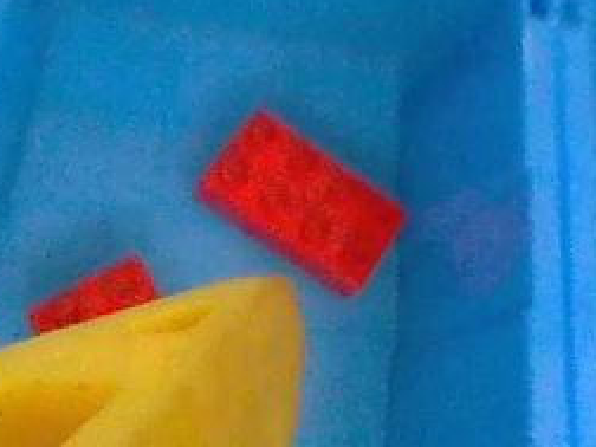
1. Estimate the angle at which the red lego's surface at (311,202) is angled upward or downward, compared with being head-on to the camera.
10° up
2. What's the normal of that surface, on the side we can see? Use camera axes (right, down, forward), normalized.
[0.19, -0.15, -0.97]
